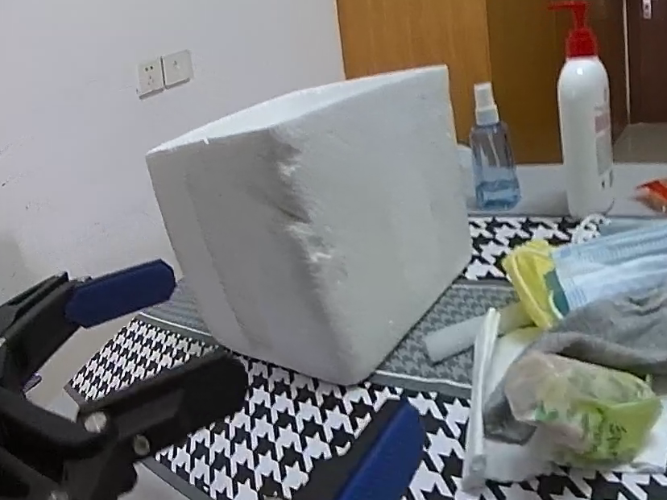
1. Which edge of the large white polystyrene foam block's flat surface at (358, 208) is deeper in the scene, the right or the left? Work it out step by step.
Normal (right, down, forward): (0.70, 0.06, -0.71)
Result: The right edge.
